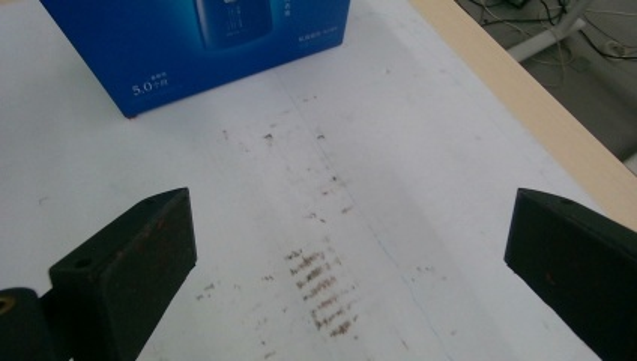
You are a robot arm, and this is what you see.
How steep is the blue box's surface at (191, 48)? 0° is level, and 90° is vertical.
90 degrees.
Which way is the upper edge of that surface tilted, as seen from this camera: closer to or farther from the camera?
Closer to the camera.
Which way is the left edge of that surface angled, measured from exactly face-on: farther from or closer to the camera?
Closer to the camera.
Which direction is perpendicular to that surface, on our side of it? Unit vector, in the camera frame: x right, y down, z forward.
x=0.47, y=0.79, z=-0.38
